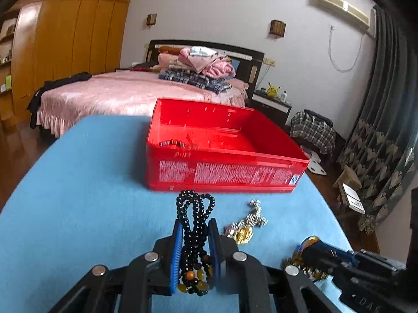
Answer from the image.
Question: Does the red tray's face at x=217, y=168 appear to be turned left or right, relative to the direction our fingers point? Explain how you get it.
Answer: Normal (right, down, forward): (0.20, 0.54, -0.82)
Fingers: (-0.09, -0.11, 0.99)
Result: Right.

